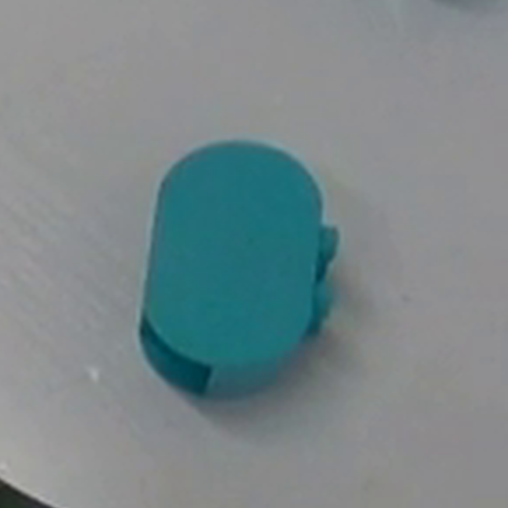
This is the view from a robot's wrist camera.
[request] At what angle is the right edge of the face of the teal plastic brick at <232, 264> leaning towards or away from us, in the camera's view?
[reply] away by 6°
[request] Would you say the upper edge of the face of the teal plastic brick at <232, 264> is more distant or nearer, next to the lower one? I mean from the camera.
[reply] more distant
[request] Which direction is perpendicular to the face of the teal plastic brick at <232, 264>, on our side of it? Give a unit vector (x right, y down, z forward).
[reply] (0.11, -0.35, -0.93)
